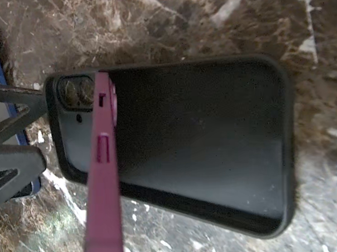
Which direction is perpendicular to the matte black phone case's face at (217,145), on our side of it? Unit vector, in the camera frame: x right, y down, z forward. x=-0.49, y=0.23, z=-0.84
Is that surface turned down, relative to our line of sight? Yes.
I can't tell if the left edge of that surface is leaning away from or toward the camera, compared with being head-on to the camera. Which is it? Away from the camera.
